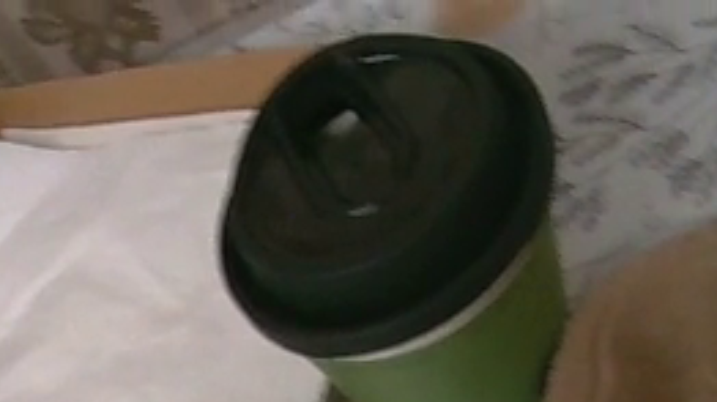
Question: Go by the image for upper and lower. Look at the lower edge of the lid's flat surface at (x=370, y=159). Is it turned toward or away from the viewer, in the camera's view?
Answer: toward the viewer

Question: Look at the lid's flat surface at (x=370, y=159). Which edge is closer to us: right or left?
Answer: the right edge

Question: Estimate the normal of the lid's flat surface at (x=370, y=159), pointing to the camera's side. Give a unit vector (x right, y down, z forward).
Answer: (-0.39, -0.54, -0.74)

